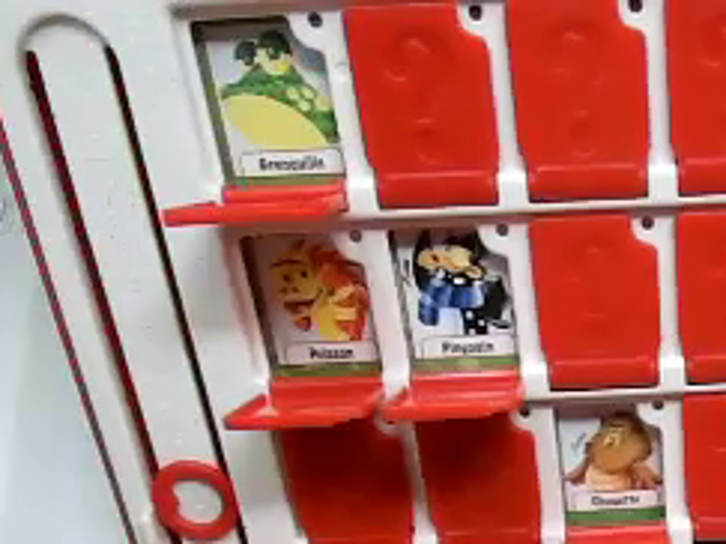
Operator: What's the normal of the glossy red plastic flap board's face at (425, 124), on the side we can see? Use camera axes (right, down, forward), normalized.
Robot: (-0.23, 0.14, -0.96)
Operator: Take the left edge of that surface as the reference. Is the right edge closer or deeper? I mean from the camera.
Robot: Closer
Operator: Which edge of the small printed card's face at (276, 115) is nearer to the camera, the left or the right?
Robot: Right
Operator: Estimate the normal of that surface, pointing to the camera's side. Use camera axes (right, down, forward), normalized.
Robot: (-0.26, 0.18, -0.95)
